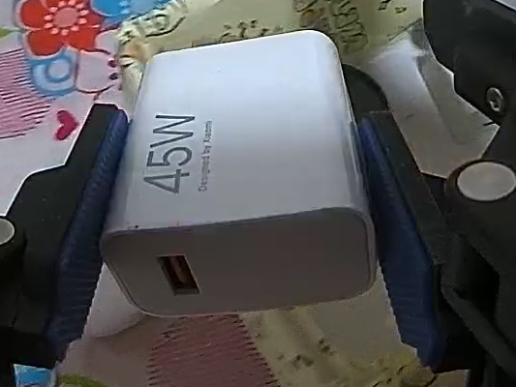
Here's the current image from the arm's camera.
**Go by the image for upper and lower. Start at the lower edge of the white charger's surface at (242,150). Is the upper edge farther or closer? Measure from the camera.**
farther

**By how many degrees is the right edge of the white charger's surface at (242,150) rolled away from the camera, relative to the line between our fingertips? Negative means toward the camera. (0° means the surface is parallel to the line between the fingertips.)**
-11

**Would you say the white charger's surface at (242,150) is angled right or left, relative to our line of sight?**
left

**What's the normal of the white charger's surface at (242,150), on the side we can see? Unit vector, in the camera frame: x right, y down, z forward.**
(-0.15, -0.65, -0.75)

